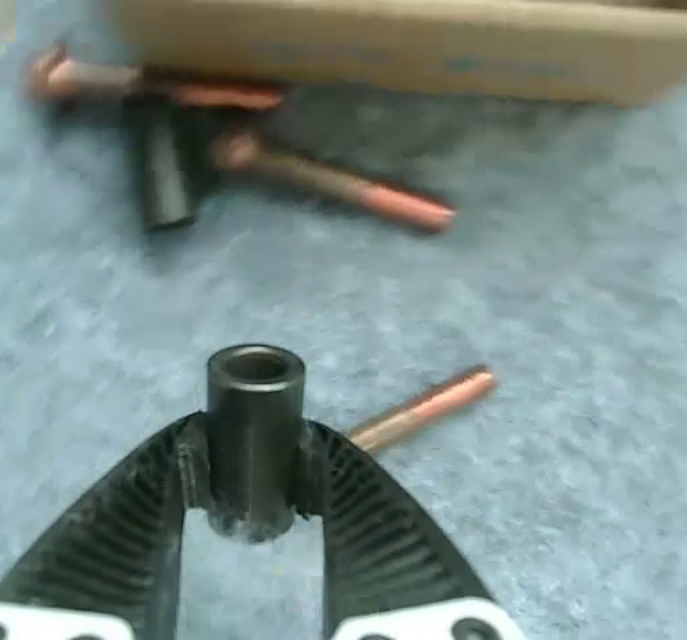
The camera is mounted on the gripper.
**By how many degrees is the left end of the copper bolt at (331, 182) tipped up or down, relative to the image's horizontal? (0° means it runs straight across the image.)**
19° up

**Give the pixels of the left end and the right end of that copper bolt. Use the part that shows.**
(212, 142) and (451, 222)

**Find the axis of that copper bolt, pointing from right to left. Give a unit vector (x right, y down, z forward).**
[-0.94, -0.33, -0.04]

